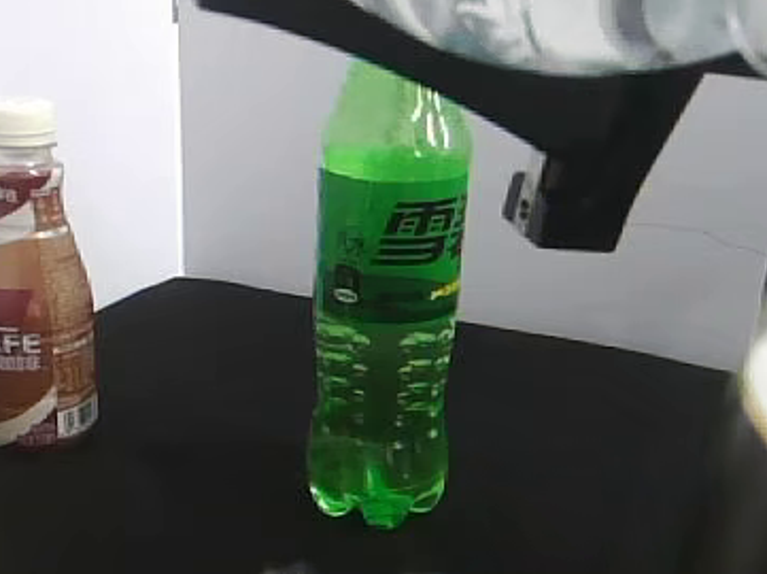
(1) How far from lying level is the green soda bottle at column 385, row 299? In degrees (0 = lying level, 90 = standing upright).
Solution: 90°
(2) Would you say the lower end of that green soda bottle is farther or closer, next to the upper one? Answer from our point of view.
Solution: farther
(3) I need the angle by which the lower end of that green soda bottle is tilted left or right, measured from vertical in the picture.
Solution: left by 5°
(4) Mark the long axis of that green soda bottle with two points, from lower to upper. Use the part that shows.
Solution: column 367, row 526 and column 404, row 64
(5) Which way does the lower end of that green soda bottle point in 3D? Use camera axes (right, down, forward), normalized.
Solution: (-0.07, 0.95, 0.30)
